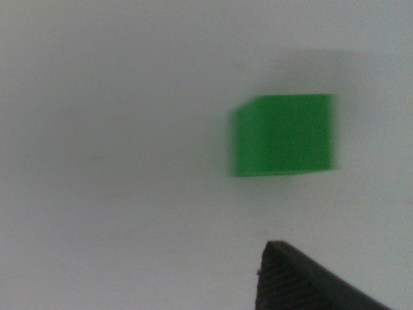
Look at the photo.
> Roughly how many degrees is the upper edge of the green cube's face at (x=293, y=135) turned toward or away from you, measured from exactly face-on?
6 degrees away
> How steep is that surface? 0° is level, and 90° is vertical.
6 degrees
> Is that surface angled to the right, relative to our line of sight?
Yes
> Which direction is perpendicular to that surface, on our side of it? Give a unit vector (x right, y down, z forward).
x=0.24, y=-0.05, z=-0.97
